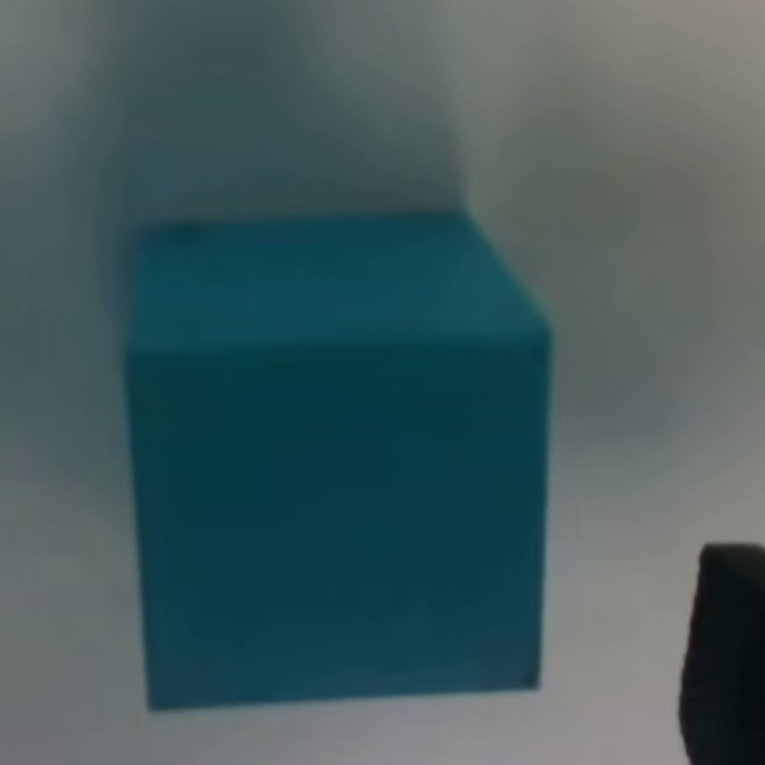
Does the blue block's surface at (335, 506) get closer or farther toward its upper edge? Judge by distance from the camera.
closer
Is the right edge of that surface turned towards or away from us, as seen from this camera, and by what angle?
6° away
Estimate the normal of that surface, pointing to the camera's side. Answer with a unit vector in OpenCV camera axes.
(0.13, 0.33, -0.93)
